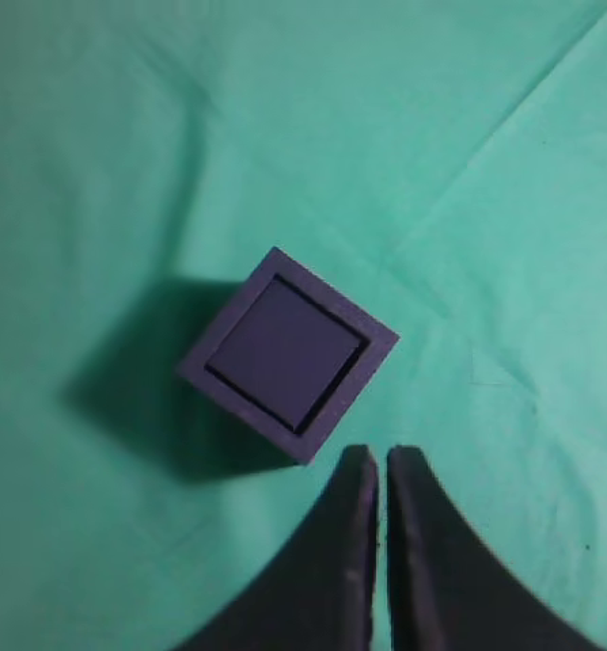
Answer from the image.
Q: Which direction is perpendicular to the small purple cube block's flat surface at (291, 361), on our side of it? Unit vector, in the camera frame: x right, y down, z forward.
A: x=-0.04, y=-0.20, z=-0.98
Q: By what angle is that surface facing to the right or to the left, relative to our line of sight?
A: left by 3 degrees
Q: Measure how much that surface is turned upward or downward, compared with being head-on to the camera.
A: up by 9 degrees
